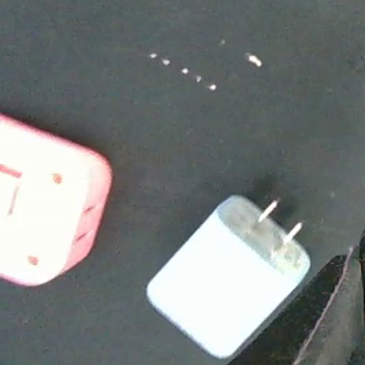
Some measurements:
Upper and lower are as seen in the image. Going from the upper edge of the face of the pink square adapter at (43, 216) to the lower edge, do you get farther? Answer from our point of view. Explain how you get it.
Normal (right, down, forward): [-0.45, 0.25, -0.86]
Result: Yes
